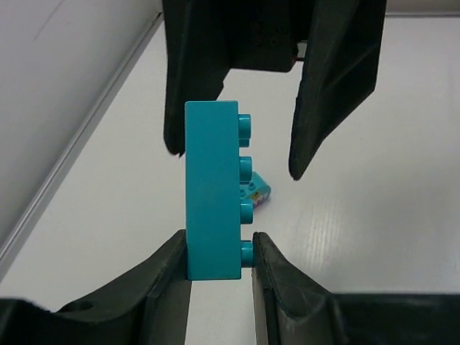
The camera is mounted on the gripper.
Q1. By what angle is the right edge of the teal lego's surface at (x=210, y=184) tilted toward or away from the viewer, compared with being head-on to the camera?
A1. 5° toward

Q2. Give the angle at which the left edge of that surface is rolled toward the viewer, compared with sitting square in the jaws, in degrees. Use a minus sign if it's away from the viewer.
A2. -1

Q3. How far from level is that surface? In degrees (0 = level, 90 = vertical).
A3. 30°

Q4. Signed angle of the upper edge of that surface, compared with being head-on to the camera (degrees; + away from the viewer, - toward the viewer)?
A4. 8

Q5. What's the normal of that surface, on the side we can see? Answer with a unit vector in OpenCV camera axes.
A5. x=-0.04, y=-0.16, z=-0.99

